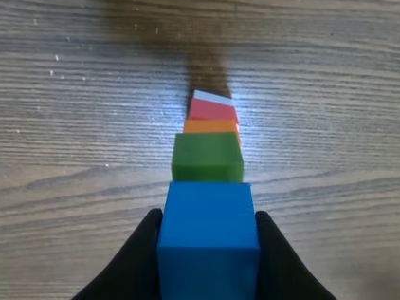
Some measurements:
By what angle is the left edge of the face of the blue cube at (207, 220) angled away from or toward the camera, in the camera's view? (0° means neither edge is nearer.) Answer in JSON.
{"direction": "toward", "degrees": 1}
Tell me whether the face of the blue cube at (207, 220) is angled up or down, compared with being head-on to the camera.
up
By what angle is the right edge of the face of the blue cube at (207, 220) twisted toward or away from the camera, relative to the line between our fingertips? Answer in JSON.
{"direction": "toward", "degrees": 1}
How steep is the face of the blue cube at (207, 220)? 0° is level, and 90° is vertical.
82 degrees
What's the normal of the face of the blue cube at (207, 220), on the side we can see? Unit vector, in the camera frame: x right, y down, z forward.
x=-0.01, y=-0.82, z=-0.57
